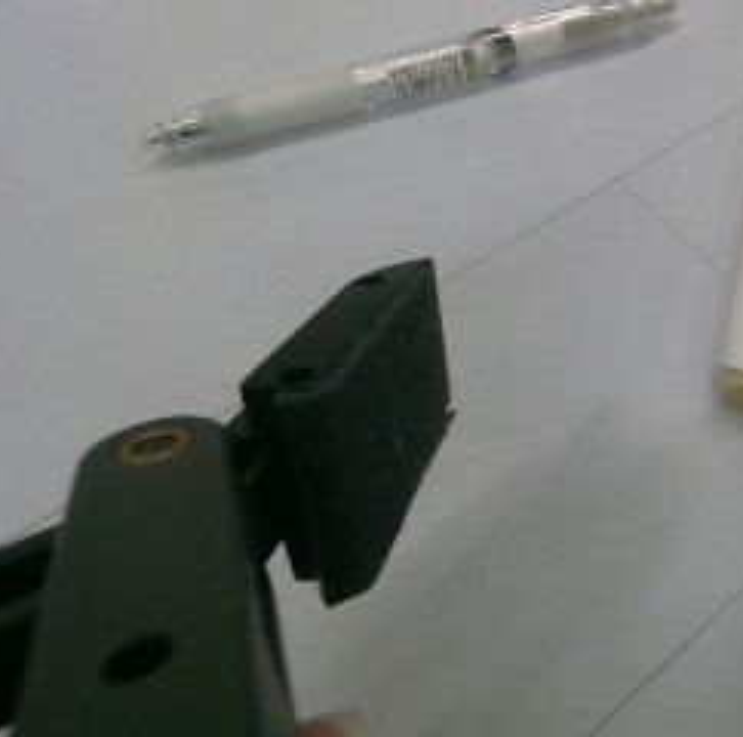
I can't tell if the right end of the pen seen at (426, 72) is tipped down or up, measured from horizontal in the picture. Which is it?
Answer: Up.
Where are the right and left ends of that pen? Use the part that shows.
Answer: (678, 13) and (144, 139)
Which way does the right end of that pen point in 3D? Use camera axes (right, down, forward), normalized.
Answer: x=0.94, y=-0.33, z=-0.11
